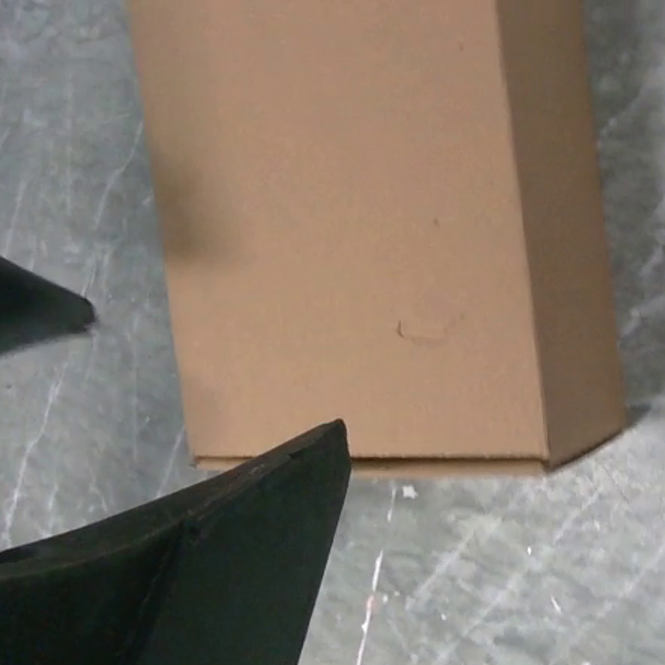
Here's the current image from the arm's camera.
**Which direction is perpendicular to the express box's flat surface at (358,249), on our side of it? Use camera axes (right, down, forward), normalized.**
[-0.73, 0.06, -0.68]

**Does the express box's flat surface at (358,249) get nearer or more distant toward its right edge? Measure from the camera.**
Nearer.

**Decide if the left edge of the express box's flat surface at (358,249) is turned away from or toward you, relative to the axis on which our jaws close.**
Away.

